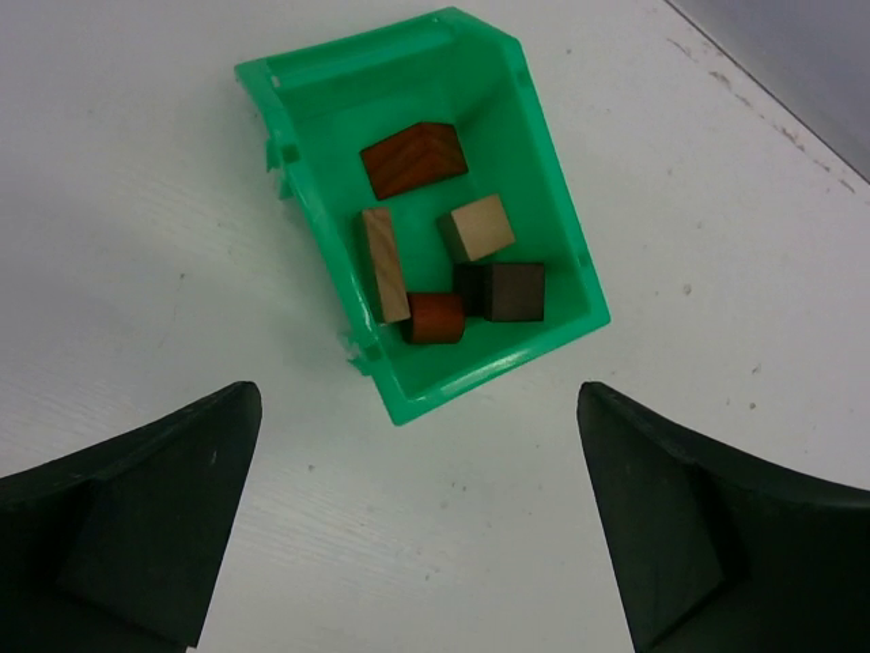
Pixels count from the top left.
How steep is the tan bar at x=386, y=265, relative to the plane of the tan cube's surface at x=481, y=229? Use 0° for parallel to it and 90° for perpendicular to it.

3 degrees

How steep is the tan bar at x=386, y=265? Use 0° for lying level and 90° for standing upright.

3 degrees

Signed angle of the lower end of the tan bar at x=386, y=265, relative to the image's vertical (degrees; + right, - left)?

11

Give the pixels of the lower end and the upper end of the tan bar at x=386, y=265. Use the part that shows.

x=397, y=322 and x=374, y=208

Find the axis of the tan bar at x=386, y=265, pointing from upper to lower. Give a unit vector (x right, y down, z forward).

[0.20, 0.98, 0.04]

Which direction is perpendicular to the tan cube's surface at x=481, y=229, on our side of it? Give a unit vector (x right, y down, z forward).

[0.28, 0.04, -0.96]

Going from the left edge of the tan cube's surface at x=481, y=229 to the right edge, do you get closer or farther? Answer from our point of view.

farther

